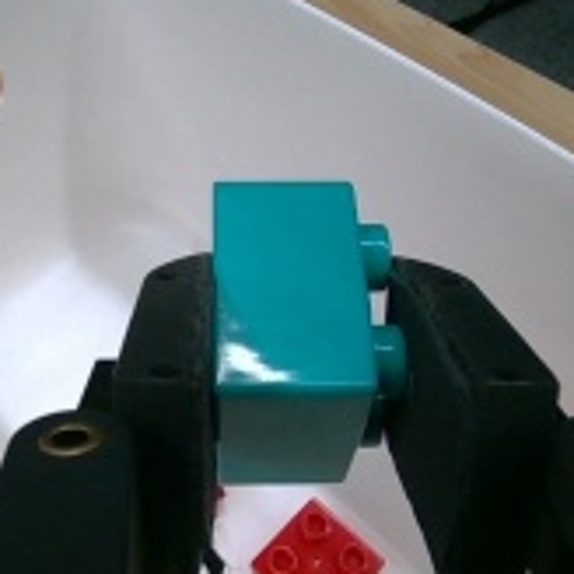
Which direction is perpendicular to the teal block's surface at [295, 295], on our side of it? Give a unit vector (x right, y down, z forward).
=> (0.06, -0.62, -0.78)
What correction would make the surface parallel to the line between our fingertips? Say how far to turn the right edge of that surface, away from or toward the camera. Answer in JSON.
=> {"turn": "none", "degrees": 0}
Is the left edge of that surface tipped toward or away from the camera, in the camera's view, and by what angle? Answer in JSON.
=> {"direction": "toward", "degrees": 5}
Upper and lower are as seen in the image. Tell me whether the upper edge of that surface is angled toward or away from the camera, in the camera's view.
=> away
